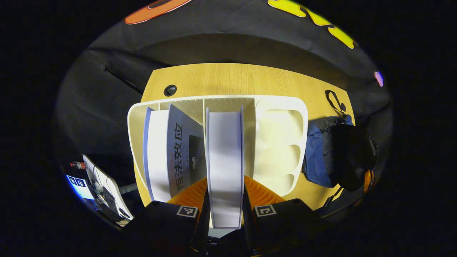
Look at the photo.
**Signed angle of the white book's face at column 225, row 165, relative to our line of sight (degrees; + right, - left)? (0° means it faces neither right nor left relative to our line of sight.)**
0

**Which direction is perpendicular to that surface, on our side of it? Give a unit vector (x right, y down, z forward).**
(0.03, -0.16, -0.99)

